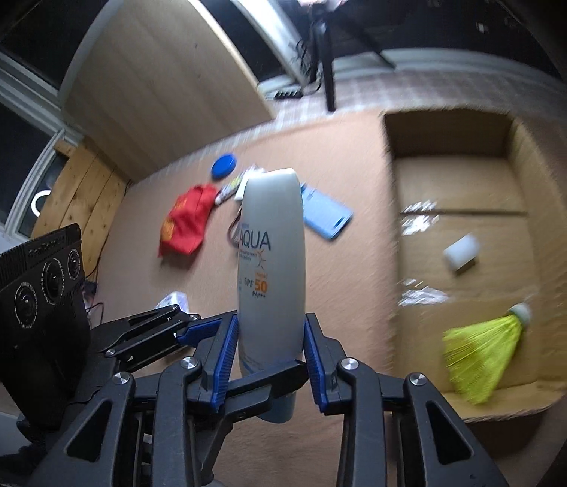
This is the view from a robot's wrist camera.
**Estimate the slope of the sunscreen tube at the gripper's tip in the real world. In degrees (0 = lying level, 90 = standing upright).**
23 deg

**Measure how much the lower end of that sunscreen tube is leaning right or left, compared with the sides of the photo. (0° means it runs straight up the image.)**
left by 1 deg

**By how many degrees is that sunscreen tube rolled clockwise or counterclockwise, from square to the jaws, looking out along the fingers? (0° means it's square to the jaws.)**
clockwise by 1 deg

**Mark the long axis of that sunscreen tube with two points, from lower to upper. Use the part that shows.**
x=270, y=377 and x=273, y=168

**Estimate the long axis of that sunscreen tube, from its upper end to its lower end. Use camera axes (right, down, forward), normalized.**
(-0.02, 1.00, -0.01)

